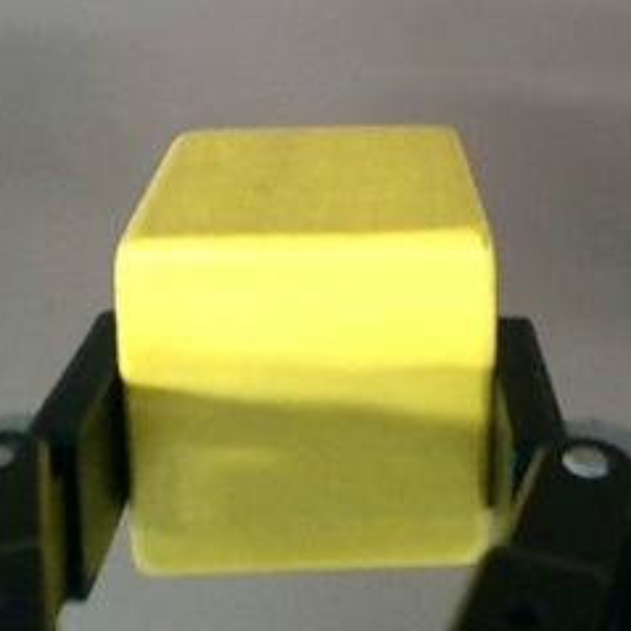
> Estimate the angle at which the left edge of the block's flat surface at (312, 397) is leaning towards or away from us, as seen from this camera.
away by 2°
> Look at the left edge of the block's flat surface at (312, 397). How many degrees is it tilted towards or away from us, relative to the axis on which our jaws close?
towards by 2°
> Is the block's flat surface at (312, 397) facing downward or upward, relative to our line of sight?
down
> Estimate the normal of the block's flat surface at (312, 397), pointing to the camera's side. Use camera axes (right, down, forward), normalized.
[-0.03, 0.39, -0.92]
